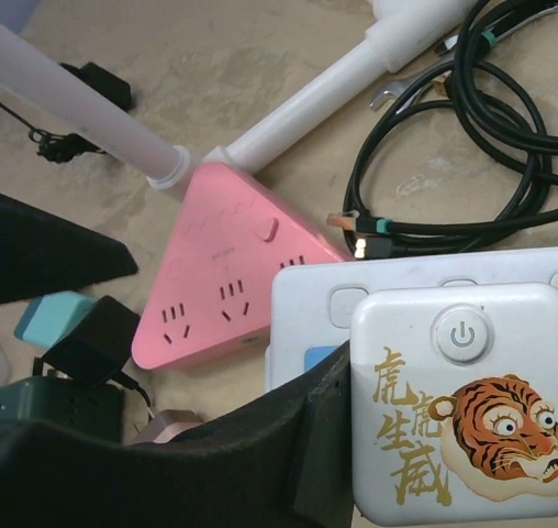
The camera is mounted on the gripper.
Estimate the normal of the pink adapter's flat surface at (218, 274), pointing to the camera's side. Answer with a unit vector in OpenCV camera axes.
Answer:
(-0.54, -0.20, -0.82)
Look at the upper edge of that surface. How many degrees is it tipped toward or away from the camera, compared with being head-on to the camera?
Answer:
Away from the camera by 13 degrees.
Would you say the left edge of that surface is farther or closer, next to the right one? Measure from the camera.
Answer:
Farther.
